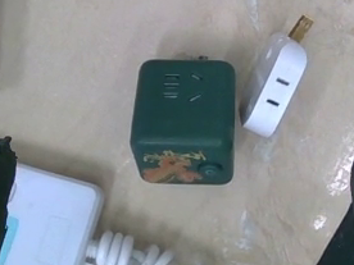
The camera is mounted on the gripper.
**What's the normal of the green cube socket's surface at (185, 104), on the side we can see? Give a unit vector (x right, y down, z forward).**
x=-0.08, y=-0.46, z=-0.89

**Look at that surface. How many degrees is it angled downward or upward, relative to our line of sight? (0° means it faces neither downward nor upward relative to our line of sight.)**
30 deg upward

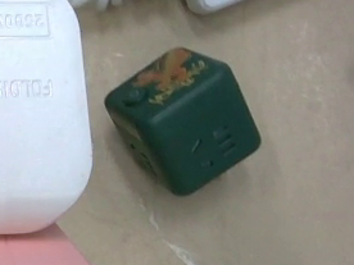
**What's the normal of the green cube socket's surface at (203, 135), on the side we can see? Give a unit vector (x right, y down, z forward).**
x=0.48, y=0.31, z=-0.82

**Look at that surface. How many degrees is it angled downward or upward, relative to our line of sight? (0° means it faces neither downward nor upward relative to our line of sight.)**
22 deg downward

